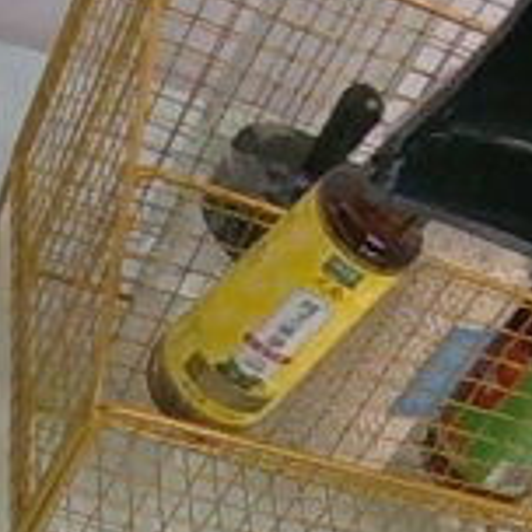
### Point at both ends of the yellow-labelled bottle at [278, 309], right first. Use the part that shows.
[395, 196] and [167, 416]

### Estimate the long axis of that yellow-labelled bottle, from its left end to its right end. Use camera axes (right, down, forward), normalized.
(0.58, -0.57, -0.58)

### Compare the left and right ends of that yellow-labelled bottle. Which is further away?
Left

